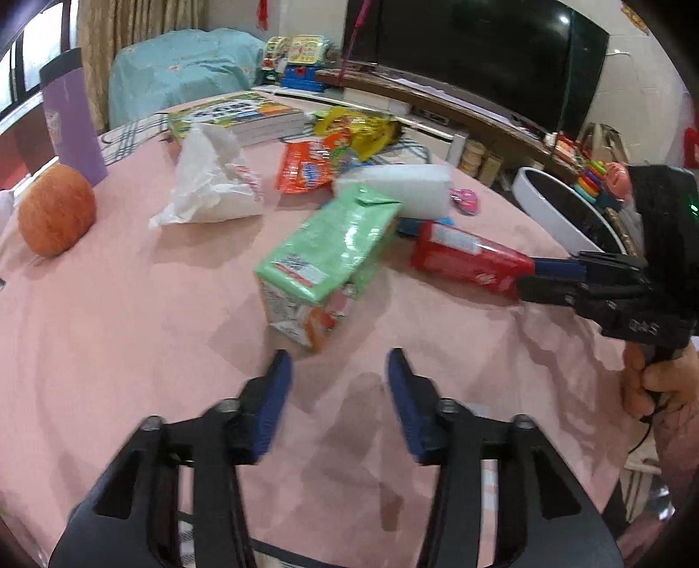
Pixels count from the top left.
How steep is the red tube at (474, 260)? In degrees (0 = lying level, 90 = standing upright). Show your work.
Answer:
Ends: right (532, 278); left (414, 244)
Axis, left to right (right, down, forward): x=0.97, y=0.22, z=-0.05
Up: x=0.13, y=-0.60, z=-0.79
Result: 2 deg.
